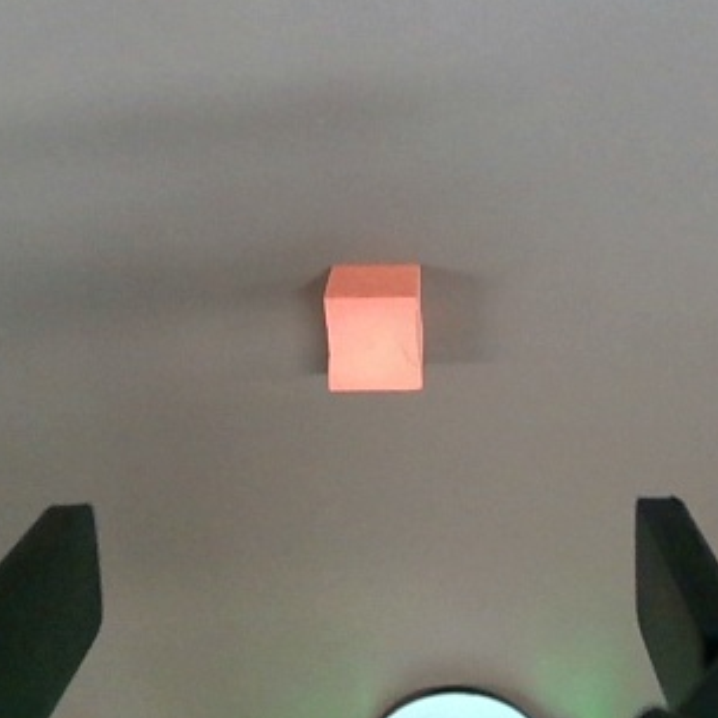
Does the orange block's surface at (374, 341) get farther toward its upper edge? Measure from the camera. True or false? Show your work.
Normal (right, down, forward): x=-0.13, y=0.45, z=-0.89
Result: false
